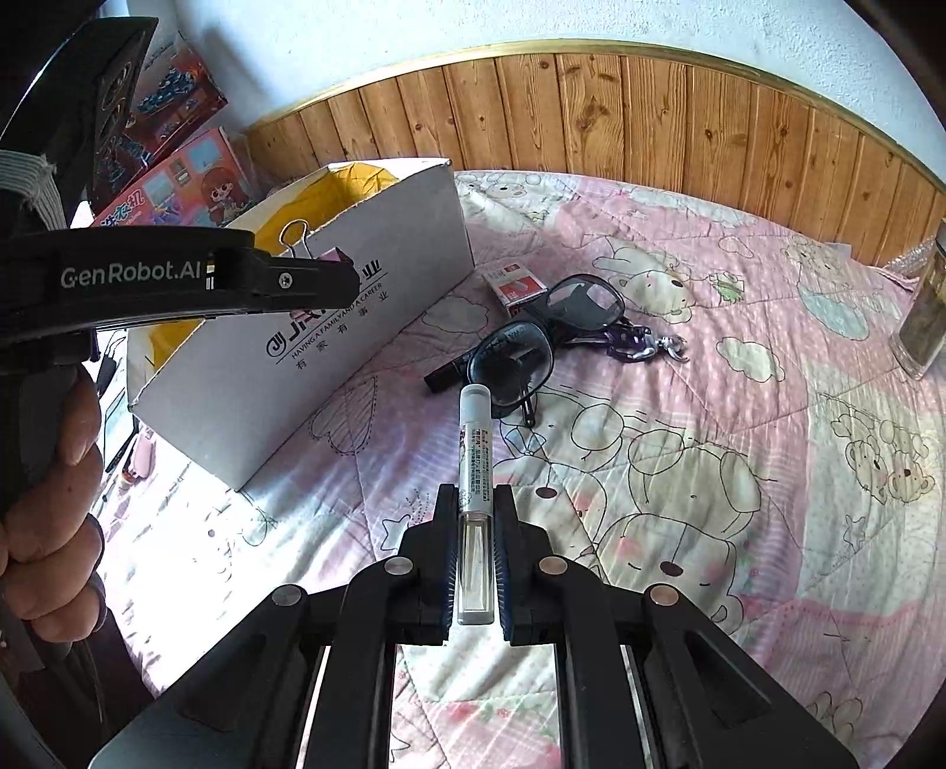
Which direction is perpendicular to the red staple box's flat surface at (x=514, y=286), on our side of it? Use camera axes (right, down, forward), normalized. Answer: (-0.30, -0.70, -0.65)
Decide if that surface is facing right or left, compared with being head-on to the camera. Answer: left
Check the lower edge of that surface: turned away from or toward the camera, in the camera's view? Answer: toward
